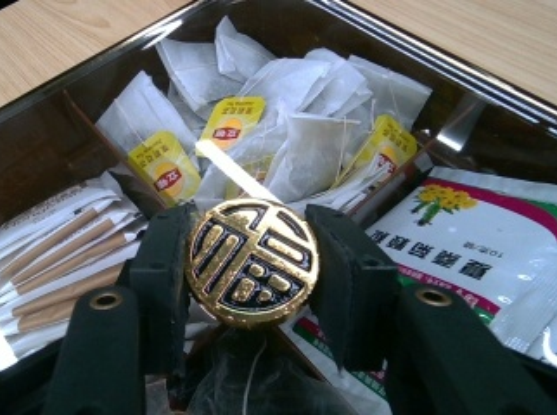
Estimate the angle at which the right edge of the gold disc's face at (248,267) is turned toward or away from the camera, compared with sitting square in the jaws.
6° toward.
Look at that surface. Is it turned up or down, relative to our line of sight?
Up.
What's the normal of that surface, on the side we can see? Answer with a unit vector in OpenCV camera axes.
(0.05, -0.48, -0.88)
